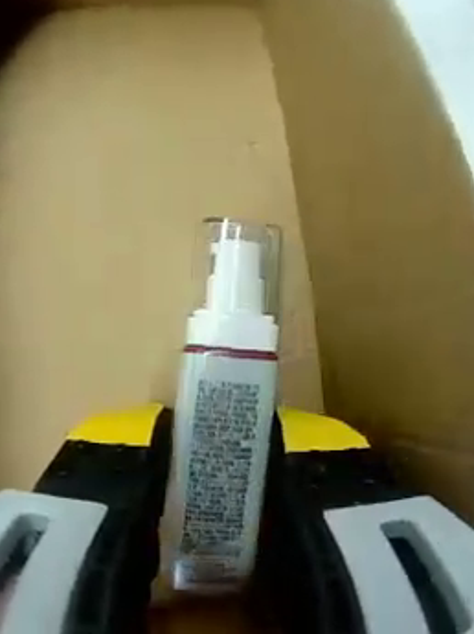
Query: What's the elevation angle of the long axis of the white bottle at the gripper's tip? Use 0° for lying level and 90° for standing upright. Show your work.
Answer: Ends: upper column 246, row 221; lower column 199, row 593
Axis, lower to upper (right, down, forward): (0.10, -0.94, 0.31)
Up: (0.18, -0.10, -0.98)
Result: 11°
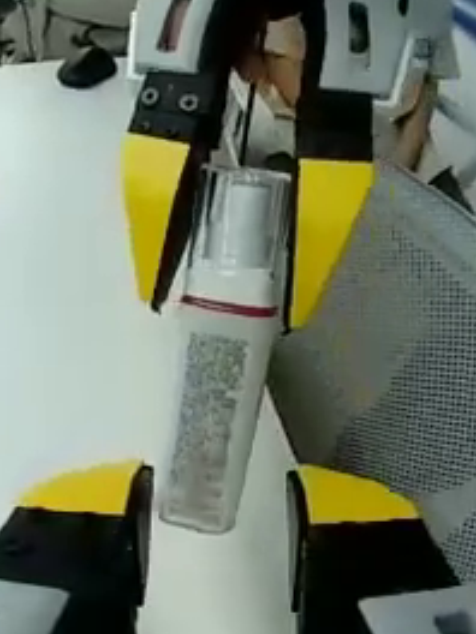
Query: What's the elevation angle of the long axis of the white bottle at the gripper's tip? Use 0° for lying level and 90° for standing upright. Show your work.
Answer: Ends: lower column 196, row 529; upper column 249, row 169
Axis, upper to lower (right, down, forward): (-0.14, 0.96, 0.23)
Up: (0.14, -0.62, -0.77)
Result: 53°
